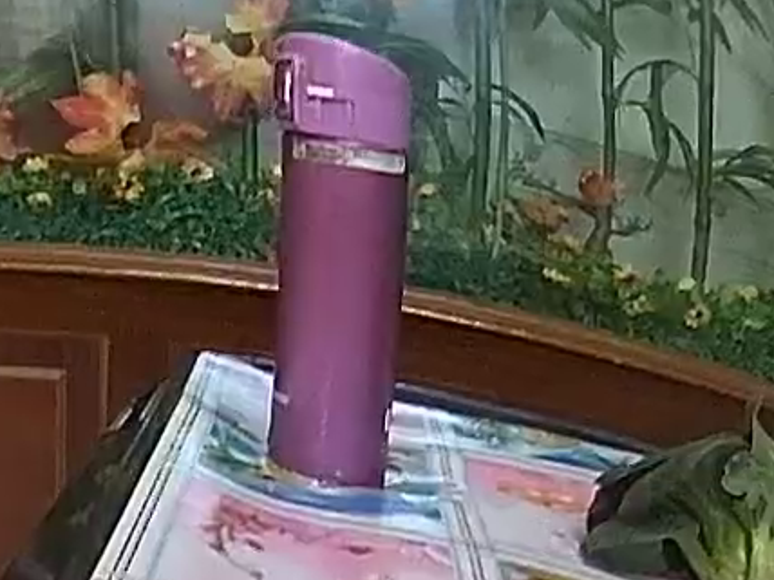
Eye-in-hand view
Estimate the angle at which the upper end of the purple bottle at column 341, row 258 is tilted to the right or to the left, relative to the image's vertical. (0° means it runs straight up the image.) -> to the right by 2°
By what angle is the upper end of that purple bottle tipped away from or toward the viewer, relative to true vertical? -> toward the viewer by 2°
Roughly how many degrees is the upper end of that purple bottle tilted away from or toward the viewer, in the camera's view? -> toward the viewer by 7°
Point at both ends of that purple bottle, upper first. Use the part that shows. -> column 342, row 37 and column 325, row 482
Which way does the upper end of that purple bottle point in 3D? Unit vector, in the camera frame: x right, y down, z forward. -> (0.12, -0.98, -0.14)
